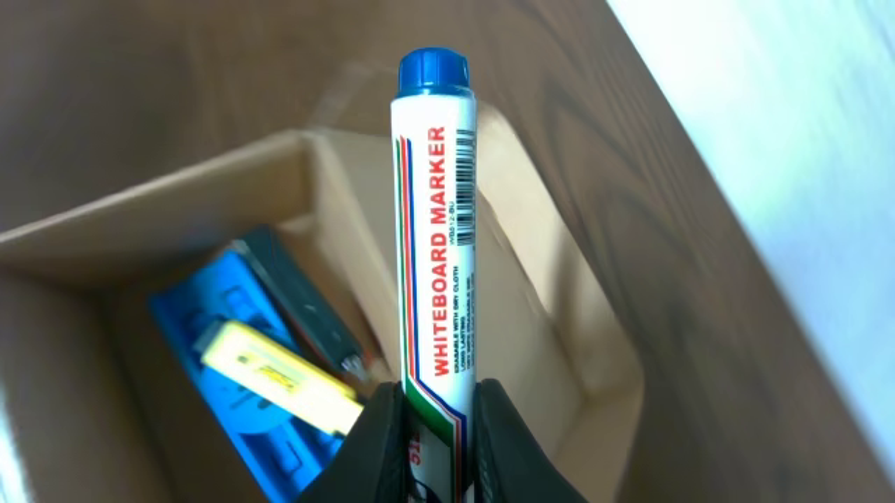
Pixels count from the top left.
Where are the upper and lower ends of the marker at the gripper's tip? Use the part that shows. (433, 48) and (443, 501)
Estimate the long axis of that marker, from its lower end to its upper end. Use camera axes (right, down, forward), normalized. (-0.02, -0.99, -0.17)
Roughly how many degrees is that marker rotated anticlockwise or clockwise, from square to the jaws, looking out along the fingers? 1 deg anticlockwise.
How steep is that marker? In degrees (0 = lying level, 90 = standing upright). 23 deg.
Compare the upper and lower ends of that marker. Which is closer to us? Upper.
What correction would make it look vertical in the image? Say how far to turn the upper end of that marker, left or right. Turn it 1 deg right.
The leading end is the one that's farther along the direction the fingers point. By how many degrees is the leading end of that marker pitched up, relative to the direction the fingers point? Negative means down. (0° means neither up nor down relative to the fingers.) 75
